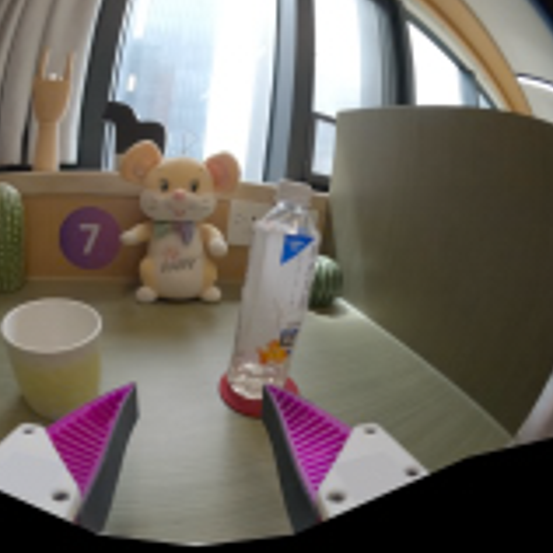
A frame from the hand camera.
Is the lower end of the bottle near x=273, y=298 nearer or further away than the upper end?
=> Further away.
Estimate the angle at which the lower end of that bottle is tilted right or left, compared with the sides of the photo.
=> Left by 14°.
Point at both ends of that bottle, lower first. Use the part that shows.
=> x=241, y=412 and x=298, y=182
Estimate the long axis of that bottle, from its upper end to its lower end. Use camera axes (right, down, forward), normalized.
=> (-0.22, 0.93, 0.29)
